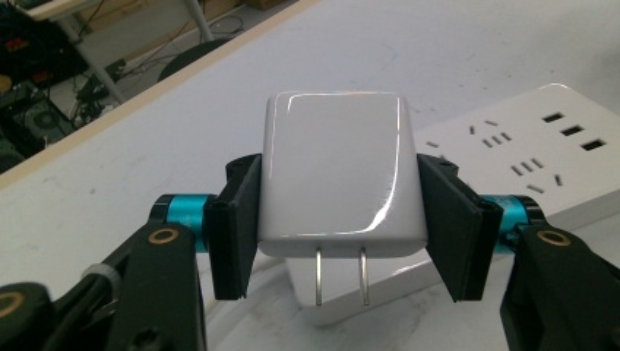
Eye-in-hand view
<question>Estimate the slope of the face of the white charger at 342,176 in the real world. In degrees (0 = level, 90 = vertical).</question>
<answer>21 degrees</answer>
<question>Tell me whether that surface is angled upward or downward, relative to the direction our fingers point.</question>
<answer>up</answer>
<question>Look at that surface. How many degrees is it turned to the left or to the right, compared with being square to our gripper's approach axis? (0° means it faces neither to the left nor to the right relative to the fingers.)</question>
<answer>0 degrees</answer>
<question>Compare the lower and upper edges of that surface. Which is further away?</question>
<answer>upper</answer>
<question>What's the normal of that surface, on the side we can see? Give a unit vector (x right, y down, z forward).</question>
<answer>[-0.01, -0.42, -0.91]</answer>
